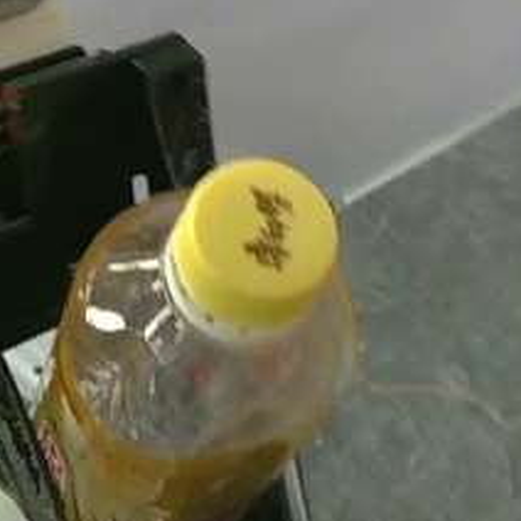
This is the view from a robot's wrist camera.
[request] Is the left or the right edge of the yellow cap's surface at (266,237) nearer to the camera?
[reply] the left edge
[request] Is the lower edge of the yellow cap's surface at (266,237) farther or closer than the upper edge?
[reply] closer
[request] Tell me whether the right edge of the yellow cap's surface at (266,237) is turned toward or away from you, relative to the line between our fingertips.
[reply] away from me
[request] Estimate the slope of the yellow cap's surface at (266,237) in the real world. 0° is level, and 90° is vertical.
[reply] 48°
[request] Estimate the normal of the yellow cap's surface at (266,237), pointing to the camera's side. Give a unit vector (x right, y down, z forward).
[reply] [0.18, -0.33, -0.92]
